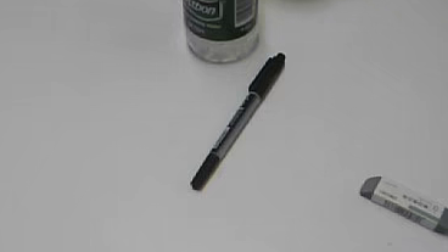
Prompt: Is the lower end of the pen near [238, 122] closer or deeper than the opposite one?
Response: Closer

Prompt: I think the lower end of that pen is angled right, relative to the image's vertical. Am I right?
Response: No

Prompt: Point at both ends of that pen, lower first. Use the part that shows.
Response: [194, 189] and [282, 53]

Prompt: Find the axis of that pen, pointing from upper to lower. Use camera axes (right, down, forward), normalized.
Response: (-0.46, 0.70, -0.55)

